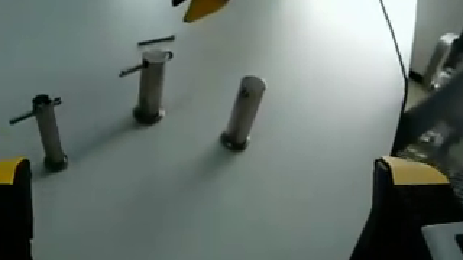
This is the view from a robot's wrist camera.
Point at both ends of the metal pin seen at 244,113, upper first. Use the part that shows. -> 256,76 and 231,149
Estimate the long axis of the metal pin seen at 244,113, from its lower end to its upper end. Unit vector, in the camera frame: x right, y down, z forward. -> (0.22, -0.70, -0.68)
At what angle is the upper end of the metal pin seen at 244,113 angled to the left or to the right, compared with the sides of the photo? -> To the right by 19°
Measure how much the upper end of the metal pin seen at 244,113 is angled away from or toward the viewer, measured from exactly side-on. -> Toward the viewer by 40°
